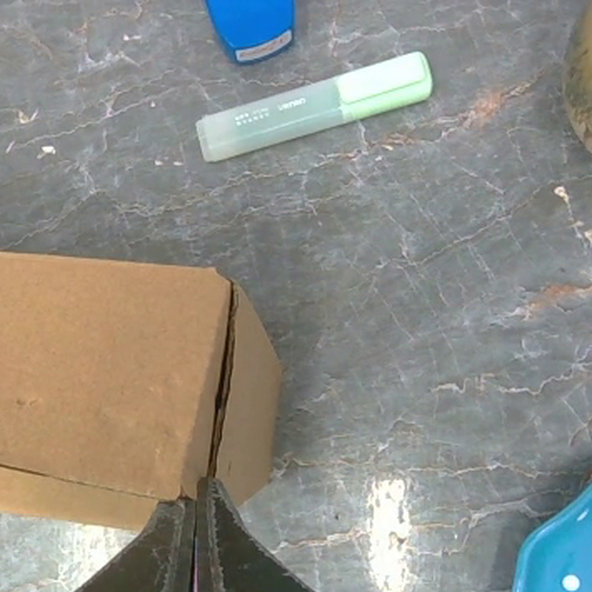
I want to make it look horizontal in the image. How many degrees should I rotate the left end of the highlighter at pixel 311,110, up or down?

turn it 17° up

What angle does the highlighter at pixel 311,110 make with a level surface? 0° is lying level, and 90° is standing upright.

2°

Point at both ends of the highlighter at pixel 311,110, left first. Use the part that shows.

200,143 and 430,73

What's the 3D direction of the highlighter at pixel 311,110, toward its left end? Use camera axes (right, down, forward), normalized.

(-0.97, 0.24, 0.02)

